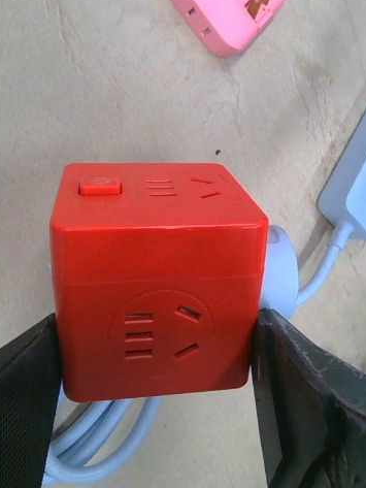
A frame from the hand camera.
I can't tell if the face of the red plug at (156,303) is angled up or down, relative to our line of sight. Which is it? down
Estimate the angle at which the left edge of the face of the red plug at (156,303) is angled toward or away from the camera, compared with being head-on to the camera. 7° toward
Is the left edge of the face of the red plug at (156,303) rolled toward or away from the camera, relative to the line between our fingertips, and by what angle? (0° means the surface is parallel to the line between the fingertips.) 9° toward
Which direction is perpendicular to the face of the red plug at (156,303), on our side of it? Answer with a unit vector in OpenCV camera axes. [0.16, 0.43, -0.89]
